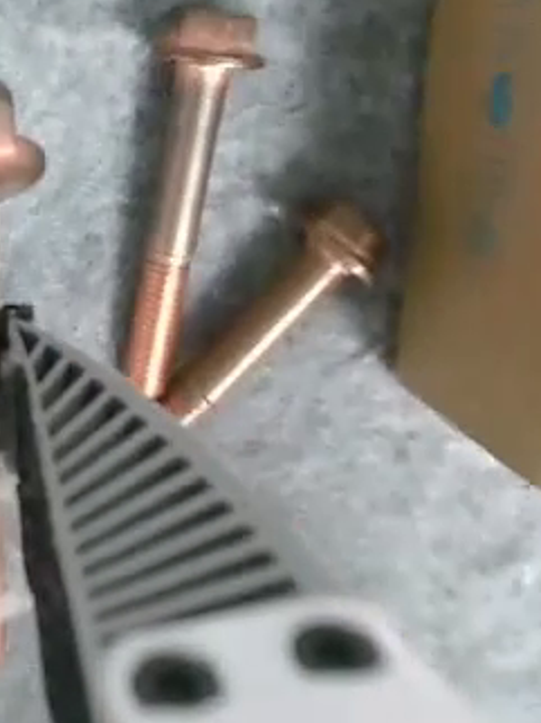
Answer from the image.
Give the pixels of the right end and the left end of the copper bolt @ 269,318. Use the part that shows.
368,220 and 173,413

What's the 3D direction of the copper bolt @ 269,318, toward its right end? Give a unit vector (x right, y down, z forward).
x=0.70, y=-0.70, z=-0.14

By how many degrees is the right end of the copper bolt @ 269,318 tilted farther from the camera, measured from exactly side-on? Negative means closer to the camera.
-7

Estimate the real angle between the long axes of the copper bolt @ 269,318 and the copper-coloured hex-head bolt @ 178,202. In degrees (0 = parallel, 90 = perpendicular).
32 degrees

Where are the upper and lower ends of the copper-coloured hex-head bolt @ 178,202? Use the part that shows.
216,8 and 142,394

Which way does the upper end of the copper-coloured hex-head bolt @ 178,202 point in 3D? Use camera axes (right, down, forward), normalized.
x=0.22, y=-0.92, z=-0.32

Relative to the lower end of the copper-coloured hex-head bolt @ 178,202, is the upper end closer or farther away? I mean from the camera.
Closer

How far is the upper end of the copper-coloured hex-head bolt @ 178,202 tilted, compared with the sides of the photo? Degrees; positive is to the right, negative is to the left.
11

